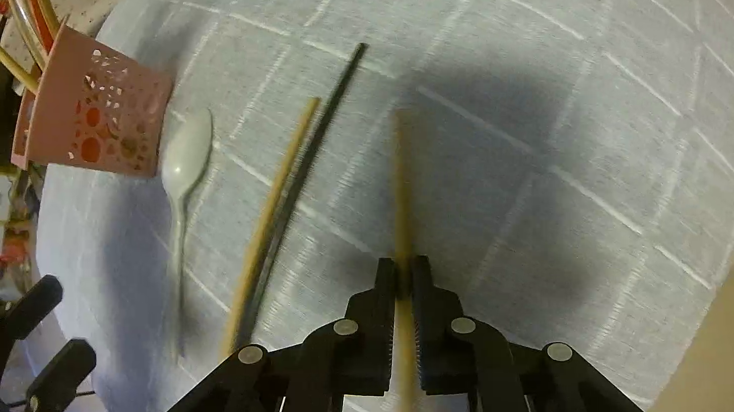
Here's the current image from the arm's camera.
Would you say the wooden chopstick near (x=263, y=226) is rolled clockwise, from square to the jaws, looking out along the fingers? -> yep
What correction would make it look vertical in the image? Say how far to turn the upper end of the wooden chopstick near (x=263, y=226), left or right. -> turn it 19 degrees left
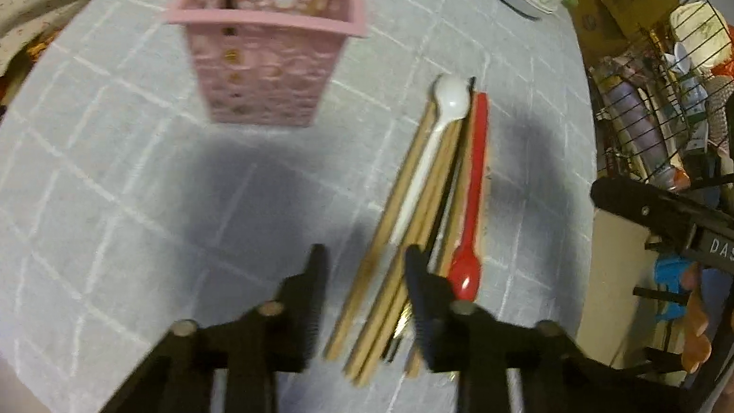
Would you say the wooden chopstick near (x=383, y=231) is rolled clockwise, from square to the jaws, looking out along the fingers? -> yep
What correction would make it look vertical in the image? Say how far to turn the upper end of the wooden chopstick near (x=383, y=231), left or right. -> turn it 22 degrees left
